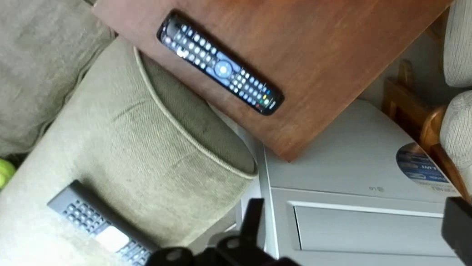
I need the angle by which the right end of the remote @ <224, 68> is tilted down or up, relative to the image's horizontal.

37° down

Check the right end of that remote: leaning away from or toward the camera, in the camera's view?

away from the camera

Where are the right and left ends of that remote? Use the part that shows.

<277, 108> and <163, 22>

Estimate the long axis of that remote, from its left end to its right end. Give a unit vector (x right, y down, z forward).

[0.80, 0.53, 0.29]

